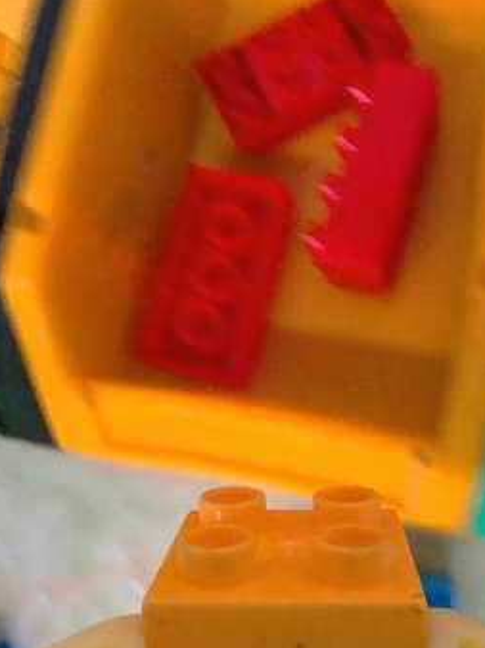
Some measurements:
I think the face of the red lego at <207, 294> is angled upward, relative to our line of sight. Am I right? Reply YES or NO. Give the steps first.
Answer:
Normal (right, down, forward): x=-0.23, y=-0.19, z=-0.95
Result: YES
